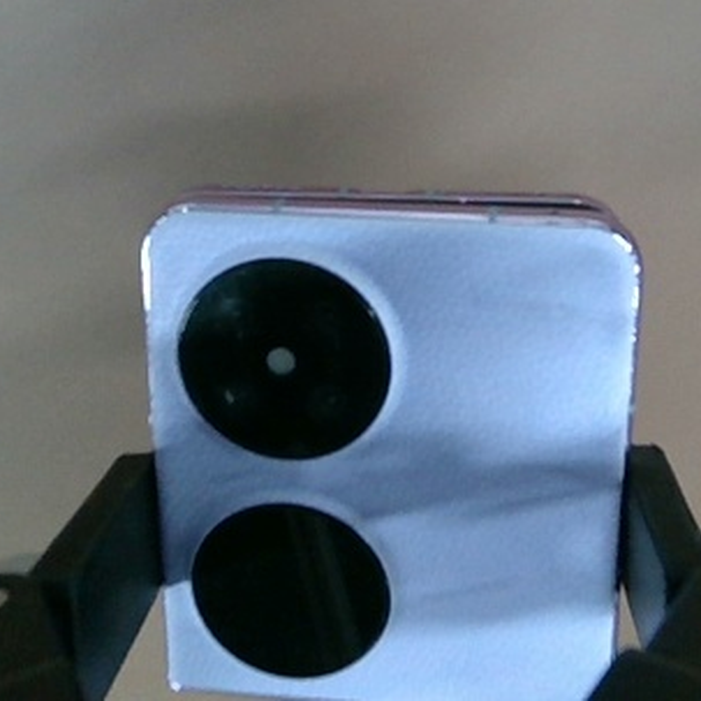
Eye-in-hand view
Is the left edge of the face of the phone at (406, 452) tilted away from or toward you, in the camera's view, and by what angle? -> away by 5 degrees
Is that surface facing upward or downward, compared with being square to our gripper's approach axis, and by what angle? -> down by 5 degrees
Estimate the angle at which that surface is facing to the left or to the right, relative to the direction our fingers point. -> left by 3 degrees
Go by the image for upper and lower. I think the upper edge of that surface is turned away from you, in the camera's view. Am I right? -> no
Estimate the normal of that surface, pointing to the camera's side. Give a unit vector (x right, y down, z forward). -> [-0.14, 0.40, -0.90]
